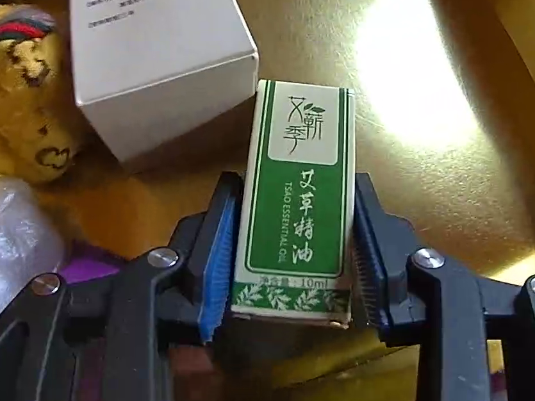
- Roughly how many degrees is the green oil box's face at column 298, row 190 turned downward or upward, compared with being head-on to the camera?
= Upward by 21 degrees
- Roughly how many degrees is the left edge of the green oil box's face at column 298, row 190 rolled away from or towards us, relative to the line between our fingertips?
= Towards us by 1 degree
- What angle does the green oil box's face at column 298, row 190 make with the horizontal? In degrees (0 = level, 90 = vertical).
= 9 degrees
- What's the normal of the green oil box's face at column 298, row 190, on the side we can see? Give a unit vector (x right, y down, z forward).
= (-0.02, -0.33, -0.94)
